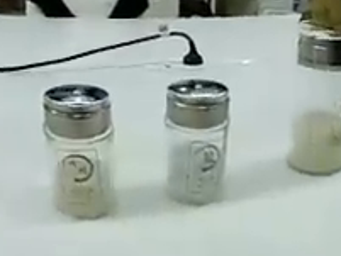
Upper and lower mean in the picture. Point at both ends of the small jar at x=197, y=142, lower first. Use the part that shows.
x=196, y=204 and x=197, y=80
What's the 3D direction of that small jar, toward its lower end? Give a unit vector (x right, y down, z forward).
x=0.01, y=0.93, z=0.37
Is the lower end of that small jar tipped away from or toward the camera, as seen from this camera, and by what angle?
25° away from the camera
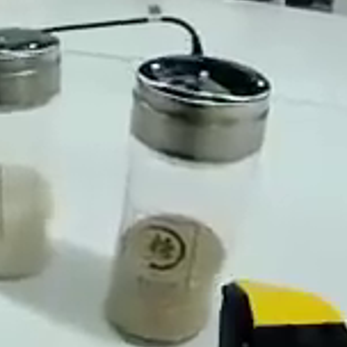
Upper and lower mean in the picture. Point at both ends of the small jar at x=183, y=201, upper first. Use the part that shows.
x=213, y=57 and x=140, y=341
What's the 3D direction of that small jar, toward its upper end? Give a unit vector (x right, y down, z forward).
x=0.18, y=-0.86, z=-0.47
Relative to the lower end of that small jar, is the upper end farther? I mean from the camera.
nope
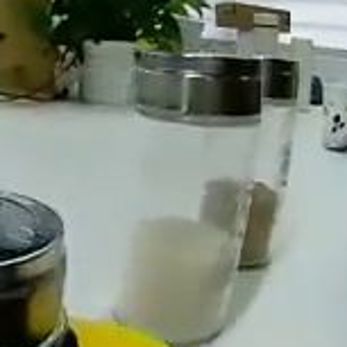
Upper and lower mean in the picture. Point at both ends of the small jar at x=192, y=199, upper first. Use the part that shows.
x=201, y=54 and x=169, y=341
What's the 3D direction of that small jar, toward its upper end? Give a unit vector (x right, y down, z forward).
x=0.07, y=-0.97, z=-0.25
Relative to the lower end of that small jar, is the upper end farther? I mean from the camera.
nope
